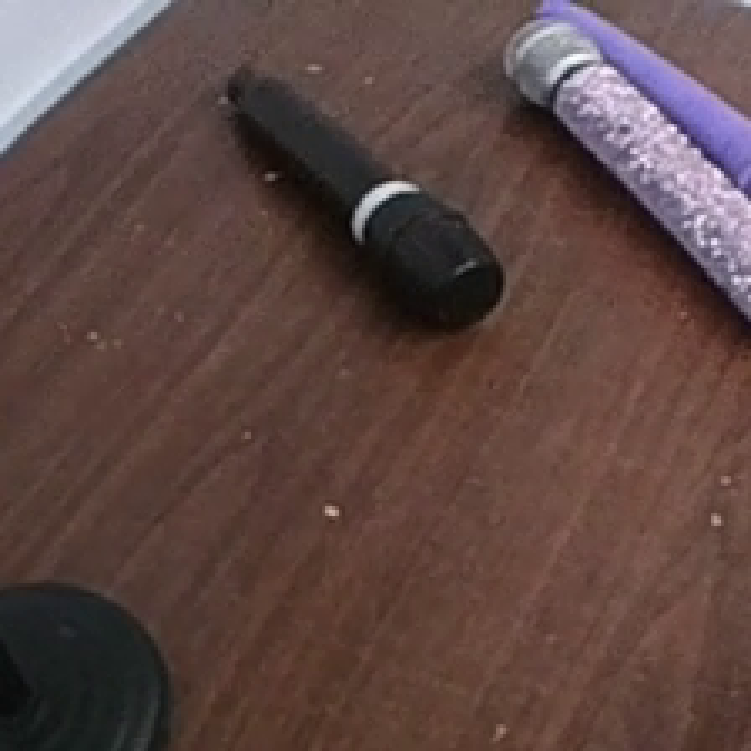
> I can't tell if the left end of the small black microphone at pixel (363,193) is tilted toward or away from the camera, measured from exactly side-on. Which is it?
away
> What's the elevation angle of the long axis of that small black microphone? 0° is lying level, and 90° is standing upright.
4°
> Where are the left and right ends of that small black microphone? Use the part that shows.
(234,76) and (486,314)
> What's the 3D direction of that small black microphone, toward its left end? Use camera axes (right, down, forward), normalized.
(-0.46, -0.57, 0.68)
